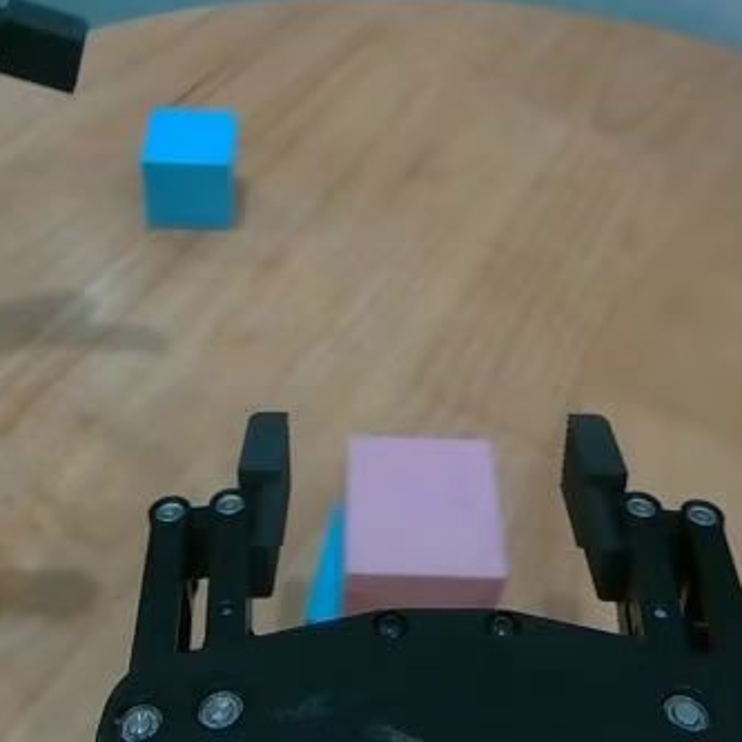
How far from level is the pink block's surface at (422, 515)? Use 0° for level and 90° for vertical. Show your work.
Normal (right, down, forward): [0.08, -0.62, -0.78]
Up: [0.09, -0.62, -0.78]
Result: 0°

